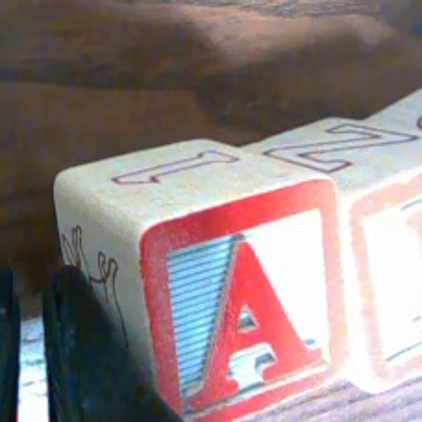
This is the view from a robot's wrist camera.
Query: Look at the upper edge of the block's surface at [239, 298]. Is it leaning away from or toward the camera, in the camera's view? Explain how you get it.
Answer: Normal (right, down, forward): [0.53, 0.23, -0.81]
Result: Toward the camera.
